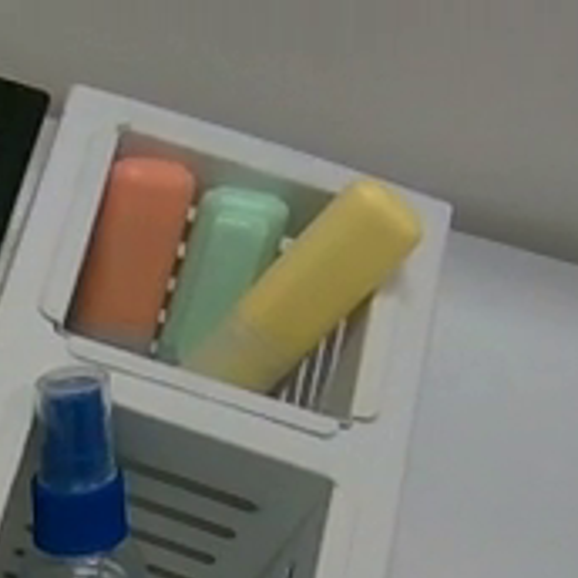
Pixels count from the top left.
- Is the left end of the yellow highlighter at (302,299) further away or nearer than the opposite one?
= Further away.
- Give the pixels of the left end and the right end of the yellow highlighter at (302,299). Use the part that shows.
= (210,389) and (402,200)
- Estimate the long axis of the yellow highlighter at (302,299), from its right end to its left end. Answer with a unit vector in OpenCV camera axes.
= x=-0.70, y=0.70, z=0.14
